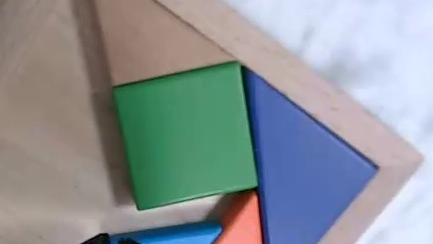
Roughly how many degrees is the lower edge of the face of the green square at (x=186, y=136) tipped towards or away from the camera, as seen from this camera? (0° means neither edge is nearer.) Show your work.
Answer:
Normal (right, down, forward): (0.20, 0.09, -0.98)
Result: away by 7 degrees
